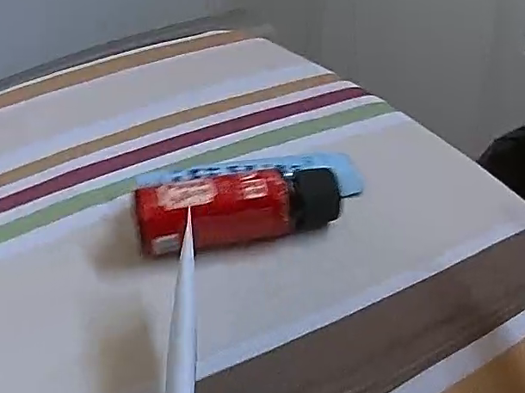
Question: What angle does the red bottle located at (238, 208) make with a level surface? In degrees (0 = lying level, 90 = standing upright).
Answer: 3 degrees

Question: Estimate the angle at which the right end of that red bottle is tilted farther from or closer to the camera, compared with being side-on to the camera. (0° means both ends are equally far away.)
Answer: 11 degrees farther

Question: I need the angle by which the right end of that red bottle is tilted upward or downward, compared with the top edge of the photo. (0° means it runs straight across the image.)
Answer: 7 degrees up

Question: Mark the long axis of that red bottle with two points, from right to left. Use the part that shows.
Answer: (340, 197) and (136, 222)

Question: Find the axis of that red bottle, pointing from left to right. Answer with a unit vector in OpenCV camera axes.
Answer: [0.97, -0.12, 0.23]

